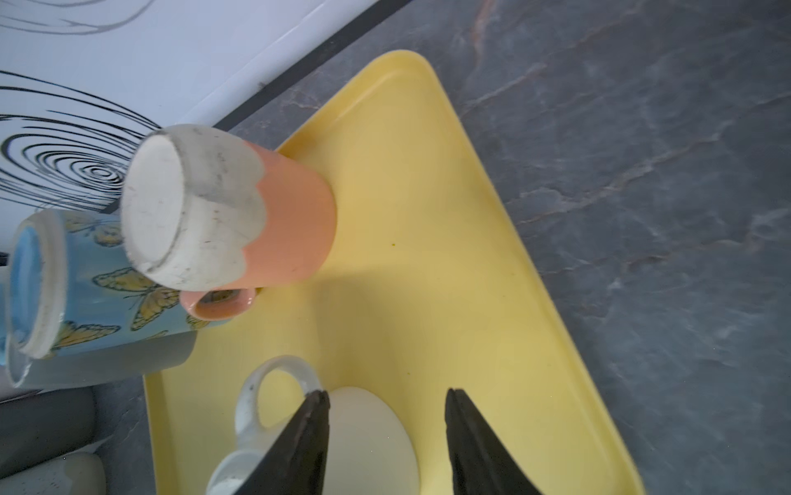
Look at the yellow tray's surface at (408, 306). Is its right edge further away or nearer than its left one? nearer
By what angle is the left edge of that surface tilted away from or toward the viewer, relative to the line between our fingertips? away from the viewer by 28°
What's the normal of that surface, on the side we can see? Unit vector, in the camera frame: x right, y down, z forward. x=-0.44, y=-0.06, z=-0.90
